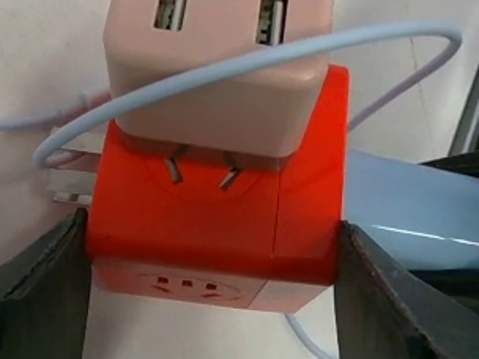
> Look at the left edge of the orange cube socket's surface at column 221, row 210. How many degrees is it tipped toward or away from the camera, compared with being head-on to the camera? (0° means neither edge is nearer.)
4 degrees toward.
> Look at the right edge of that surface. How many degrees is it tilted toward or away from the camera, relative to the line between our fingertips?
6 degrees away.
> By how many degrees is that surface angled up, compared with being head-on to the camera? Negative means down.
12
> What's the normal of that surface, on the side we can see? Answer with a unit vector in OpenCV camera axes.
(0.10, -0.25, -0.96)
